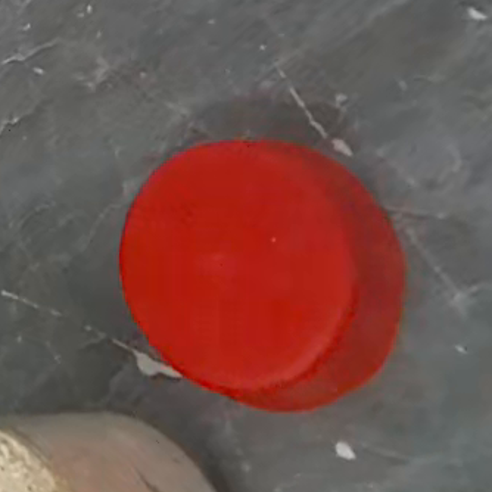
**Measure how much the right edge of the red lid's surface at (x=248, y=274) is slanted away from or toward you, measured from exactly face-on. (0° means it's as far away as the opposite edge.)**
20° toward

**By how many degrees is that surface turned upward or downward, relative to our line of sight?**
3° up

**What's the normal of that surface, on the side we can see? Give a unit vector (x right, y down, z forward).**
(-0.34, -0.07, -0.94)

